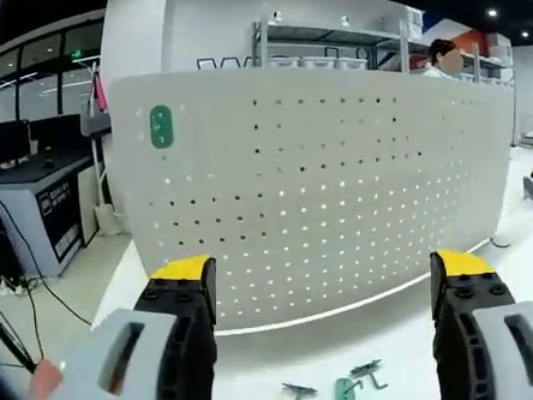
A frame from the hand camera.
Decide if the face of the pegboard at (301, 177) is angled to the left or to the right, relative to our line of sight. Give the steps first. Normal (right, down, forward): [0.16, 0.35, -0.92]
Result: To the right.
